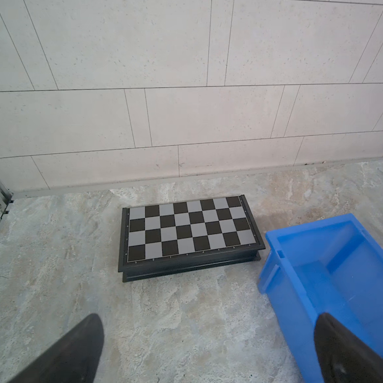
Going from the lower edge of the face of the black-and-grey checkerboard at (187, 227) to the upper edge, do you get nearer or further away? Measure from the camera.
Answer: further away
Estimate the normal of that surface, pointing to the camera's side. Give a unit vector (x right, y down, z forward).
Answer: x=-0.01, y=-0.69, z=-0.72
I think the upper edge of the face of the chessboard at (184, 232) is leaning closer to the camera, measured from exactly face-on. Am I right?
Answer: no
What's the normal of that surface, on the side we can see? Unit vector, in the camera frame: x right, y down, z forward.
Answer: x=-0.01, y=-0.69, z=-0.72
